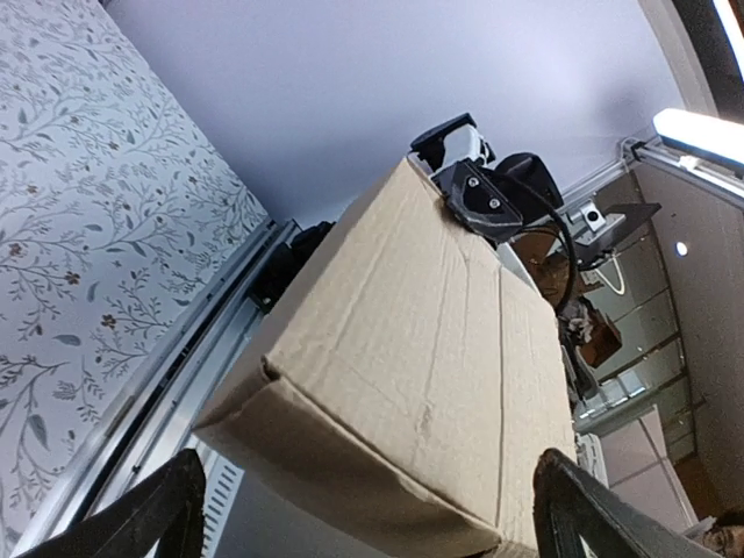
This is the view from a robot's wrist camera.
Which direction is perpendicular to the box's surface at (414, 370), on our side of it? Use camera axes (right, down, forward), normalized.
[0.66, -0.54, -0.52]

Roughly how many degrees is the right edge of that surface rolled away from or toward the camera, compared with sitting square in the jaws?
41 deg away

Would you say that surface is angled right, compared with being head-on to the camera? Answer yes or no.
yes

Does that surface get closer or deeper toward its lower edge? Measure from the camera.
closer

